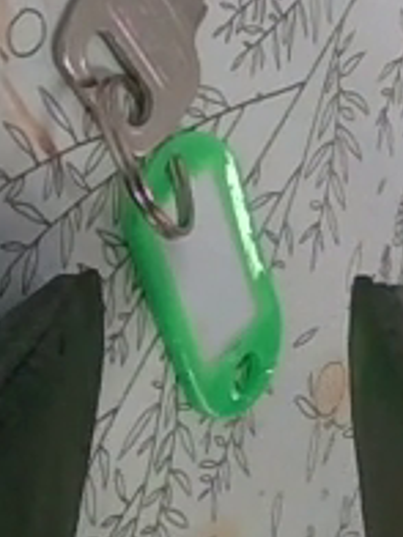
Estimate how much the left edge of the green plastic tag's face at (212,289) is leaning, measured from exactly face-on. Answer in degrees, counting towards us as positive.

52

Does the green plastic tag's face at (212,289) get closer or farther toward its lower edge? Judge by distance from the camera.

farther

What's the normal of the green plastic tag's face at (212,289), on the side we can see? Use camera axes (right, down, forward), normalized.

x=0.77, y=0.18, z=-0.61

